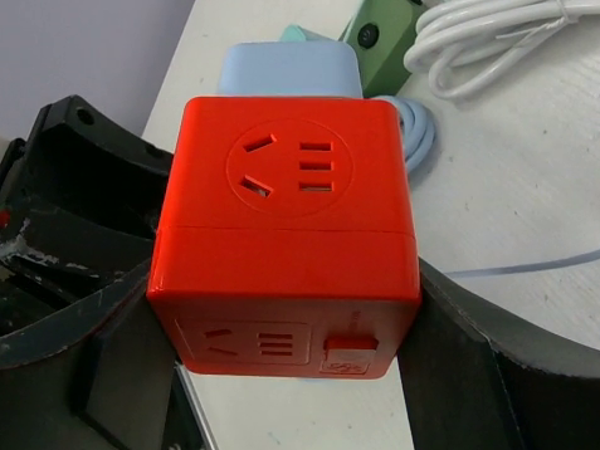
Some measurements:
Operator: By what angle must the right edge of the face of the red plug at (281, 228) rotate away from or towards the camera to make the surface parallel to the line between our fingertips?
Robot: 0 degrees
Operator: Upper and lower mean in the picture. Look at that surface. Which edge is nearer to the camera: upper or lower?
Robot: lower
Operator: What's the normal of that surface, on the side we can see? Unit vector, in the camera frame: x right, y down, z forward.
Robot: (0.01, -0.51, -0.86)
